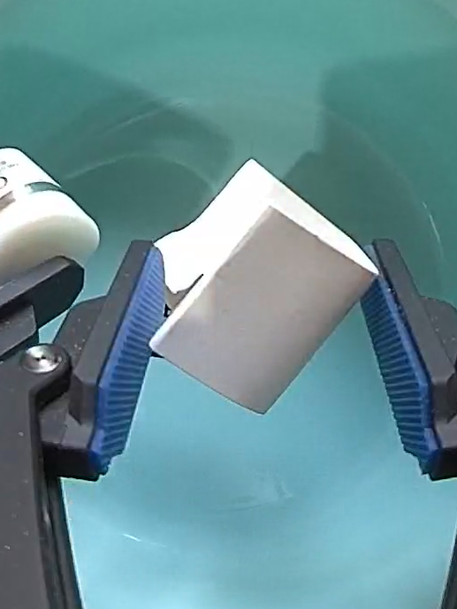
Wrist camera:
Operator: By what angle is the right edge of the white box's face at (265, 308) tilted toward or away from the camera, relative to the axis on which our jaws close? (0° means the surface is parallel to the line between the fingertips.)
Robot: 2 deg away.
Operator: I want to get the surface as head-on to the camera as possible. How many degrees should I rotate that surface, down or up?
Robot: Turn it 20 deg up.
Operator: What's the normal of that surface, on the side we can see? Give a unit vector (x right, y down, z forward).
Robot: [-0.03, 0.33, -0.94]
